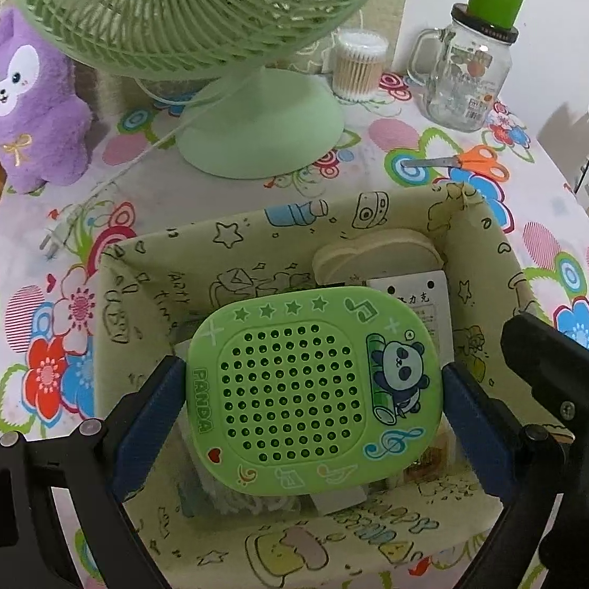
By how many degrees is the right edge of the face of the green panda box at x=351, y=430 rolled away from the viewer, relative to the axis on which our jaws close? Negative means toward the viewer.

-1

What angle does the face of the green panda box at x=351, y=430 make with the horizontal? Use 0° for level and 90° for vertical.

4°

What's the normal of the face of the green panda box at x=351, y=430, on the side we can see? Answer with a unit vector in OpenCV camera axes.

[-0.06, -0.33, -0.94]

